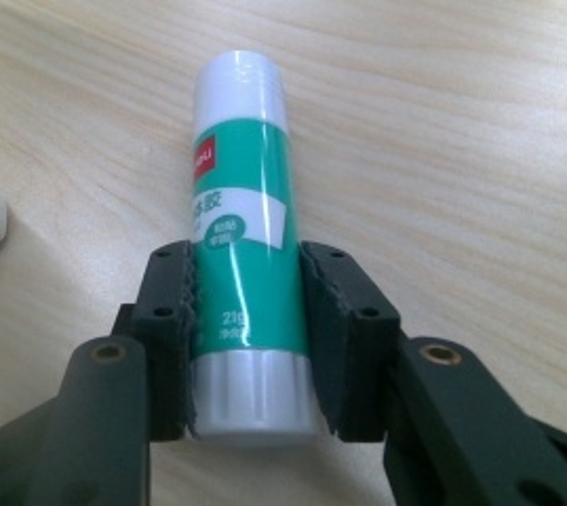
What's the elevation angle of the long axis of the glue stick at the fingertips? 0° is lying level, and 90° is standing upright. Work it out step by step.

Ends: upper x=243, y=51; lower x=244, y=446
Axis, lower to upper (right, down, forward): [-0.04, -0.90, 0.42]
Up: [0.09, -0.47, -0.88]
Result: 3 degrees

